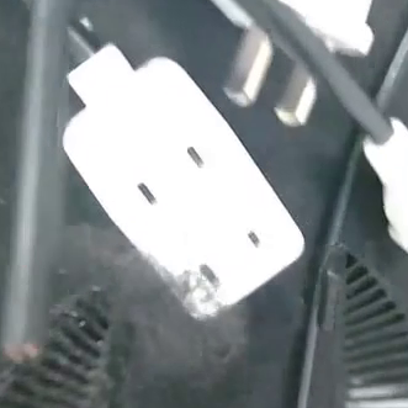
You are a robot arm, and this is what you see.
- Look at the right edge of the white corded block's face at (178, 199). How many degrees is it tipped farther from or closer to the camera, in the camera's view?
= farther from the camera by 4 deg
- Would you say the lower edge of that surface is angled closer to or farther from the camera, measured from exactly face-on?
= farther from the camera
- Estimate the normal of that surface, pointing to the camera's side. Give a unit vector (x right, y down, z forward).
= x=0.11, y=0.35, z=-0.93
